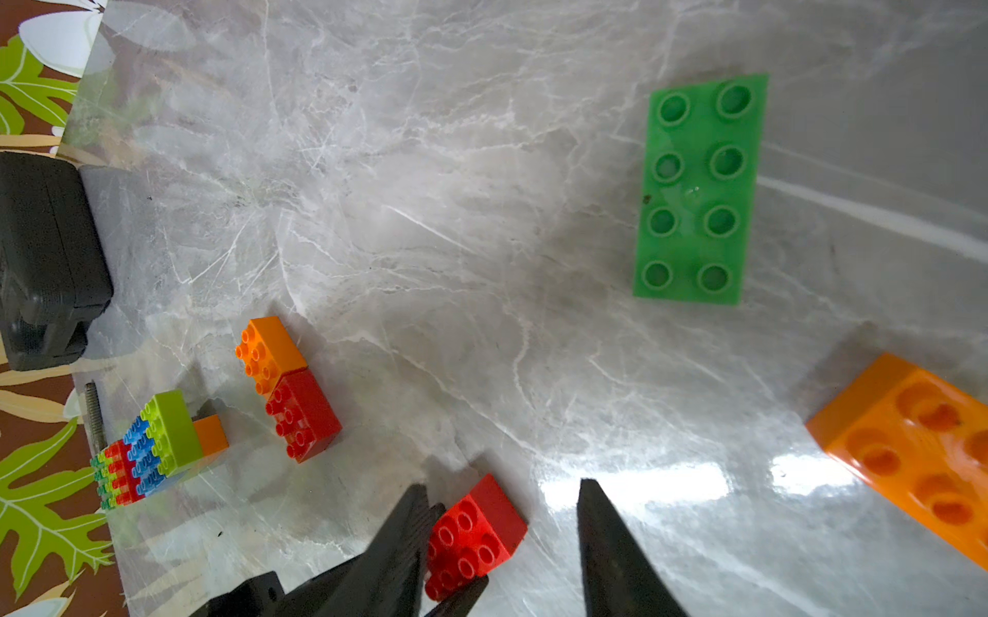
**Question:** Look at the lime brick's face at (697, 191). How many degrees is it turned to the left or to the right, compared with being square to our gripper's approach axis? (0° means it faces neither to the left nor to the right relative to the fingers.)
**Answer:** 34° left.

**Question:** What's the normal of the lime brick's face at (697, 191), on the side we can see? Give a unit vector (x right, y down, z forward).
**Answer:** (-0.54, 0.11, -0.83)

